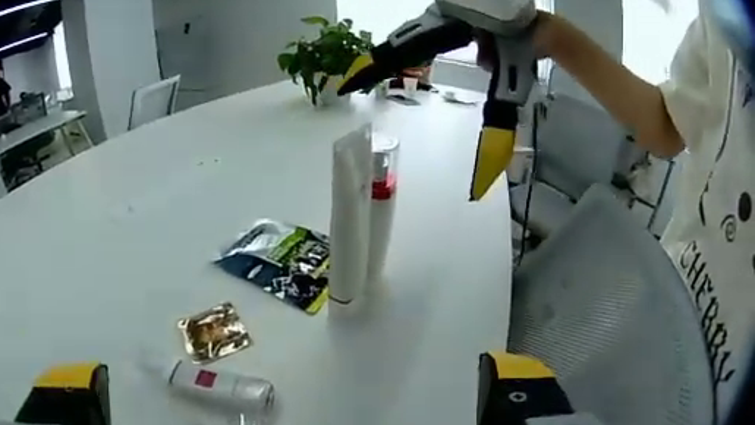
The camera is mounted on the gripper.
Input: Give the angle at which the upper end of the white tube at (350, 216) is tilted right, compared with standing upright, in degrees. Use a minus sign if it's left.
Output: 0
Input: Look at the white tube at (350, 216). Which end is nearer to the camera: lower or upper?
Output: The upper end
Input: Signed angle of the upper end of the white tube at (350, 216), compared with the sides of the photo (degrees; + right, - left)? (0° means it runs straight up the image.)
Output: 3
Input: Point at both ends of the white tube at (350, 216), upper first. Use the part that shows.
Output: (353, 124) and (343, 308)
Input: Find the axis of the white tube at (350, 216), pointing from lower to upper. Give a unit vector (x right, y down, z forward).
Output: (0.09, -0.86, -0.51)
